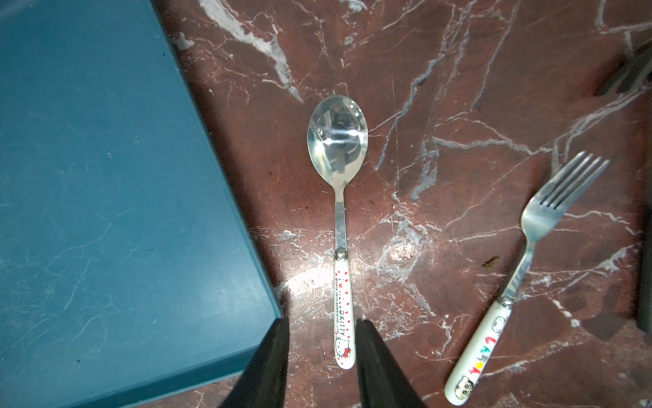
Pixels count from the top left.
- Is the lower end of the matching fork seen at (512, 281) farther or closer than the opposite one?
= Farther.
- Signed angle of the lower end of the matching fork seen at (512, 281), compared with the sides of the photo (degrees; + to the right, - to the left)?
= -25
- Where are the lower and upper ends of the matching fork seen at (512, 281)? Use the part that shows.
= (453, 405) and (574, 150)
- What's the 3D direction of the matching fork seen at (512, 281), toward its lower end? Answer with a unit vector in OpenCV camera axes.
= x=-0.33, y=0.93, z=0.15
